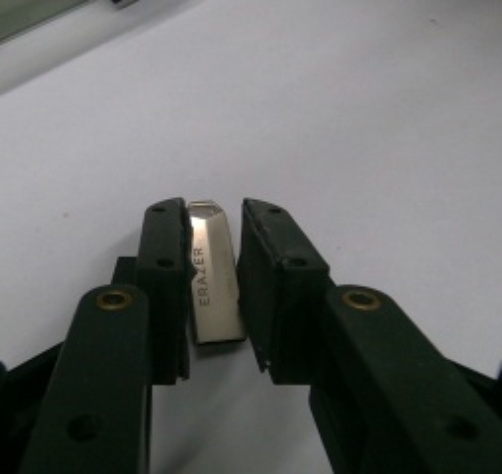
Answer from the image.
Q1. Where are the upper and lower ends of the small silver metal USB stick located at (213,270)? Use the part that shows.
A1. (208,200) and (219,342)

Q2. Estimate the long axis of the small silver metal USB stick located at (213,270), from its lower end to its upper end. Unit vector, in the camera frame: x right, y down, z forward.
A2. x=-0.11, y=-0.90, z=0.41

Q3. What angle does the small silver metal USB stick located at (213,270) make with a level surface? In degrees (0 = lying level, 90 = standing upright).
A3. 2 degrees

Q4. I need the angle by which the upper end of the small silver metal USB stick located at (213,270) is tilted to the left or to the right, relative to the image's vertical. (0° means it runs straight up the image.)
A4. left by 4 degrees

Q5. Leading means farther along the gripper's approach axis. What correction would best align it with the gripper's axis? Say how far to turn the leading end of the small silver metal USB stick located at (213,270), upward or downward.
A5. turn it down by 47 degrees

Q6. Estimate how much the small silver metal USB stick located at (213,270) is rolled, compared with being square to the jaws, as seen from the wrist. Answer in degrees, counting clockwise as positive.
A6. -3

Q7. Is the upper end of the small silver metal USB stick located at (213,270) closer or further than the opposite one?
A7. further

